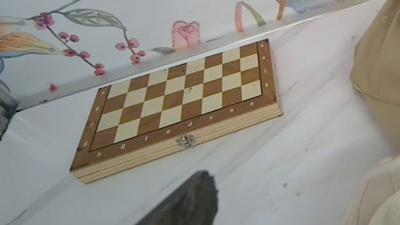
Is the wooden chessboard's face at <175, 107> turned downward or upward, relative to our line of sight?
Up
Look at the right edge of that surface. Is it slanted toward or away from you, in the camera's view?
Toward
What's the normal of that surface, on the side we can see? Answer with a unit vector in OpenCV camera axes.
[-0.39, -0.56, -0.73]
